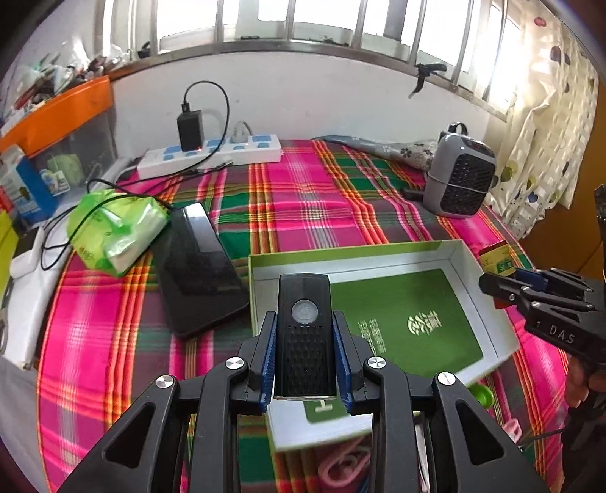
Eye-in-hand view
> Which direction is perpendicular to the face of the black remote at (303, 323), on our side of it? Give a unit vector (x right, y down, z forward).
(0.02, -0.60, -0.80)
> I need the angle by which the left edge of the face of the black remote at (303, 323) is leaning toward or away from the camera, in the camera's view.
Toward the camera by 2°
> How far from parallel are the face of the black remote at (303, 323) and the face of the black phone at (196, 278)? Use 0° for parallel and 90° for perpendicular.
6°
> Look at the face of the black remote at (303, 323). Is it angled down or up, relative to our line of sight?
Up
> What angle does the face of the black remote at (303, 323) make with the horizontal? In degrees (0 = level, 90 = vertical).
7°
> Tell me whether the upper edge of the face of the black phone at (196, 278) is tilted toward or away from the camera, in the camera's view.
Away from the camera
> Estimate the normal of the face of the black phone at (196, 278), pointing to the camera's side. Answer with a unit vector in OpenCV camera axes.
(0.10, -0.67, -0.74)
